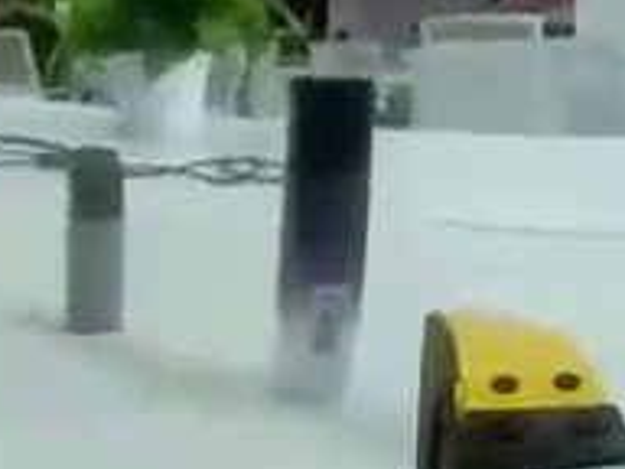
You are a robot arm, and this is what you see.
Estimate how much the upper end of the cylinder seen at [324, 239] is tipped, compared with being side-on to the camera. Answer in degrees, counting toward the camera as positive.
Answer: 18
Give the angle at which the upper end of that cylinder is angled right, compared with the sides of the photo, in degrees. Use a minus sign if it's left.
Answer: 3
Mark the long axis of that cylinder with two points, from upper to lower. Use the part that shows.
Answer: [330, 77] and [311, 399]
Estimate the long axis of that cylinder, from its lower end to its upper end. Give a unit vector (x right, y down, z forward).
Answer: [0.03, -0.96, -0.28]
